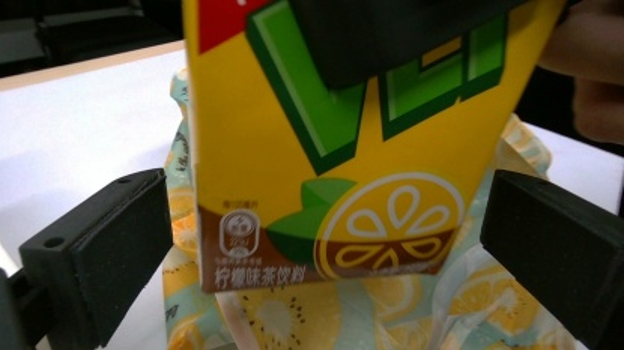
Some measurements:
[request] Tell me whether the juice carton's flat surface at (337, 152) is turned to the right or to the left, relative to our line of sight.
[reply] to the right
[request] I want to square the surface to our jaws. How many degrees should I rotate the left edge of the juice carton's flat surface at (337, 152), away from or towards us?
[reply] turn it away from us by 10°
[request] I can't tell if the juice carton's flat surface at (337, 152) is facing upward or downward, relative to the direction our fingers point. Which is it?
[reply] downward
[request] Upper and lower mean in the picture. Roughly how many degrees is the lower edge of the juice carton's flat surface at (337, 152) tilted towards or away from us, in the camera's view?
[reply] away from us by 27°
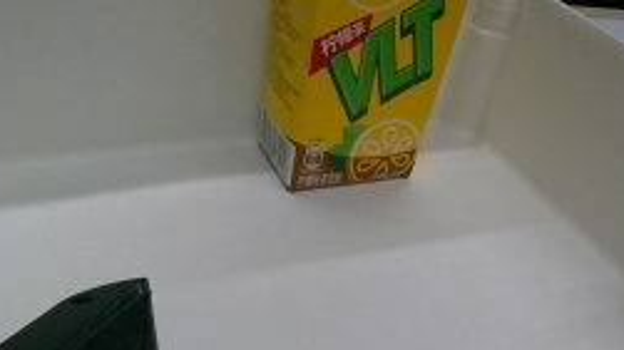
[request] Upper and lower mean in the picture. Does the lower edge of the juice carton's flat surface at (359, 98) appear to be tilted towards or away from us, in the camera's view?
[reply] away from us
